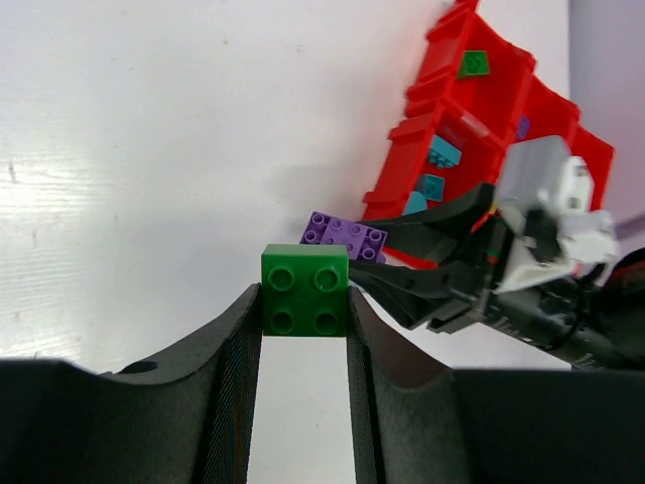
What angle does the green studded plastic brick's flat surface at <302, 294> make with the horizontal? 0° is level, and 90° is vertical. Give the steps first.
Normal (right, down, forward): (-0.03, 0.15, -0.99)
Up: (0.48, 0.06, -0.87)
Result: 31°

